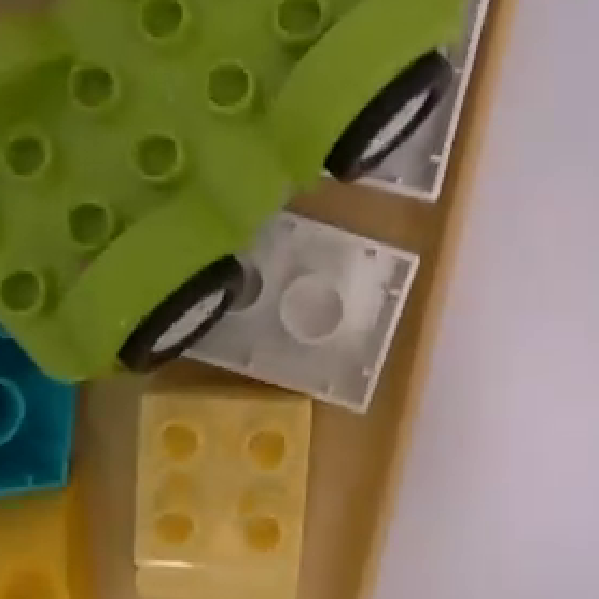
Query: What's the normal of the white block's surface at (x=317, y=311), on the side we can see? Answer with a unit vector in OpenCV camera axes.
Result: [0.03, 0.05, -1.00]
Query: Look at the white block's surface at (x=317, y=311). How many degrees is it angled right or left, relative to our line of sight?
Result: 3 degrees right
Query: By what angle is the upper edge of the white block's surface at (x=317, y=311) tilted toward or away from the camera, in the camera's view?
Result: 4 degrees toward
